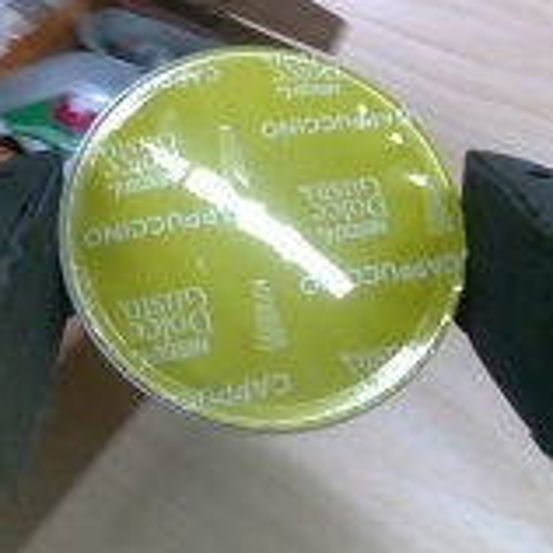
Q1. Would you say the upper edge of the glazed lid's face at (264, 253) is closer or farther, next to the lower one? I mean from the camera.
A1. Farther.

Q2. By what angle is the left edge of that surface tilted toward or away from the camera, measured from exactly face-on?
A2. 3° toward.

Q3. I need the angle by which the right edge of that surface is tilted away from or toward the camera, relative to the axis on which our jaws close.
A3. 3° toward.

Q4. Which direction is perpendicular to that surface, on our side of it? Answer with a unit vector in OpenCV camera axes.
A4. x=0.06, y=-0.17, z=-0.98

